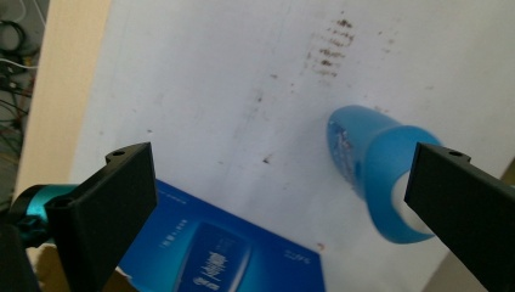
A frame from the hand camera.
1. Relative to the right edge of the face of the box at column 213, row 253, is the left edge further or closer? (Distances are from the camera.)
Closer.
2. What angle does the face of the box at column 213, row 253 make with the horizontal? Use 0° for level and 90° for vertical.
89°.
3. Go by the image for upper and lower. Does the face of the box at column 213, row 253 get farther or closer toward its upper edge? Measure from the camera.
Farther.
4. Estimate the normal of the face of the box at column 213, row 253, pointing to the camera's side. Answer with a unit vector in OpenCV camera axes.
x=0.40, y=-0.89, z=-0.22
